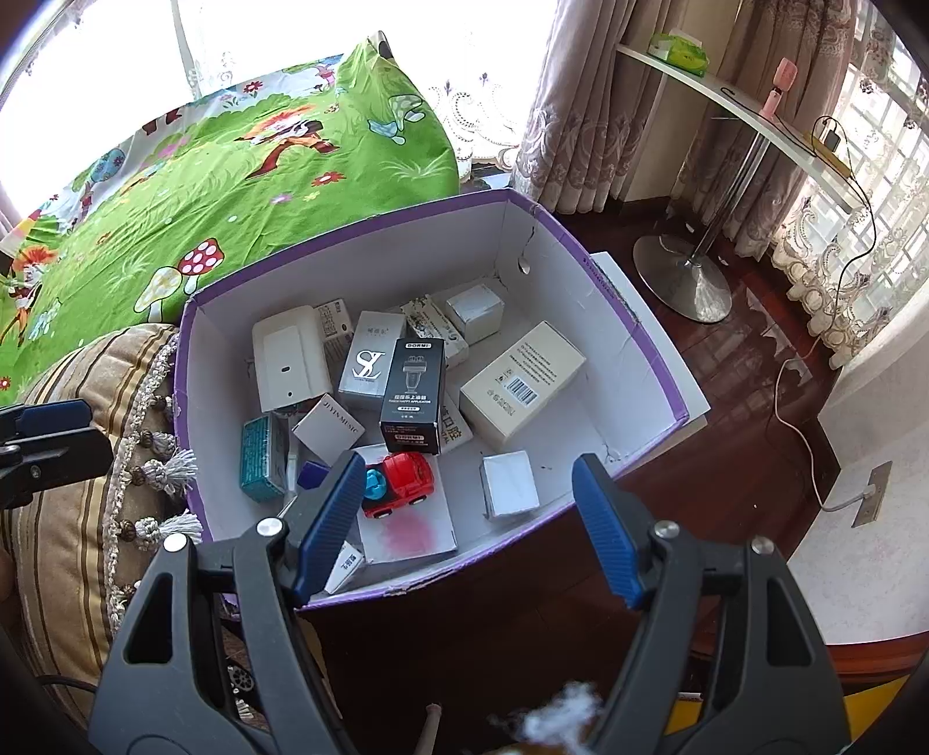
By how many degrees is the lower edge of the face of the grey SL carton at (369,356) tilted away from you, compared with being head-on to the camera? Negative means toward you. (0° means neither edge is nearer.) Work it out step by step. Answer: Normal (right, down, forward): [0.04, -0.46, -0.89]
Result: -31
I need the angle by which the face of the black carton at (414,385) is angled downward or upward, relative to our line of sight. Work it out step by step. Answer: Normal (right, down, forward): [-0.04, -0.67, -0.74]
Result: up by 41 degrees
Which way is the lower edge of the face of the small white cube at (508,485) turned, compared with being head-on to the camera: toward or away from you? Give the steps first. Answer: Normal (right, down, forward): [0.03, -0.44, -0.90]
Result: toward
